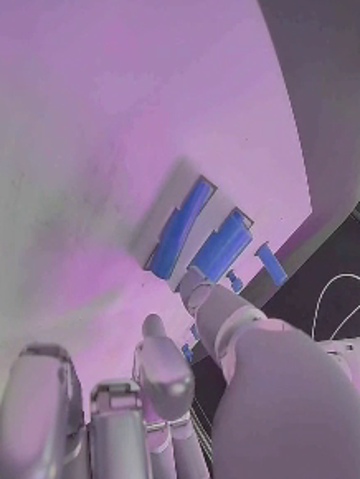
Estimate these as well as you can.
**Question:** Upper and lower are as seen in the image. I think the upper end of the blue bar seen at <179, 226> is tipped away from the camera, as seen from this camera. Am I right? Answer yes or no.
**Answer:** no

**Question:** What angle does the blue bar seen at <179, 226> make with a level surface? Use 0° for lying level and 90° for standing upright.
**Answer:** 5°

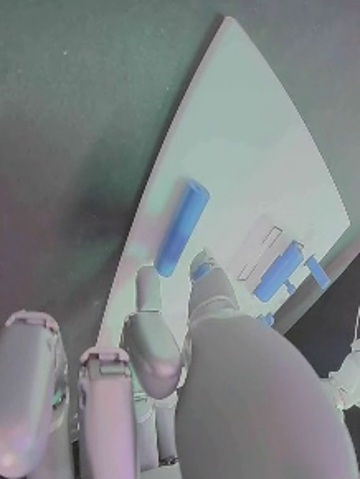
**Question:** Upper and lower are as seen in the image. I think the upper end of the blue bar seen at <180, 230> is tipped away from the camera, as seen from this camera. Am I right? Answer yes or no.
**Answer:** no

